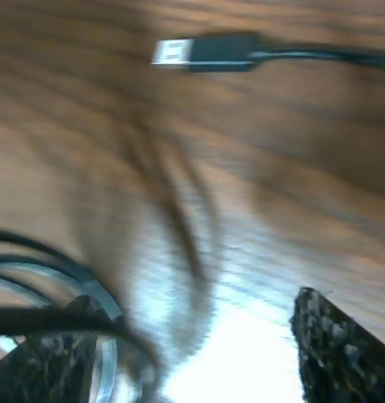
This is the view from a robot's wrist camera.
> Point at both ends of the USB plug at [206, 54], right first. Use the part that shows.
[261, 52] and [152, 56]
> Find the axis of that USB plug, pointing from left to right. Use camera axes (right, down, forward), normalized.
[0.92, 0.13, -0.37]
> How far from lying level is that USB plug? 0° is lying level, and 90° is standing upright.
1 degree
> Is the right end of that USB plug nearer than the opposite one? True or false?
true
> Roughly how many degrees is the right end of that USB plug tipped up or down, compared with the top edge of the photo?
2 degrees up
